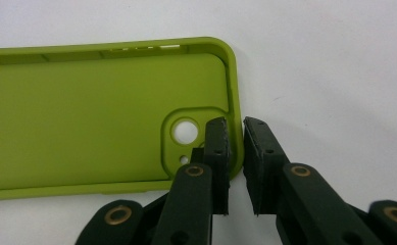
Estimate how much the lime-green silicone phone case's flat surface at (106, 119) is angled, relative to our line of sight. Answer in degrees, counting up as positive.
14
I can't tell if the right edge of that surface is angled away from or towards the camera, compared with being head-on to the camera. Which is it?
Towards.
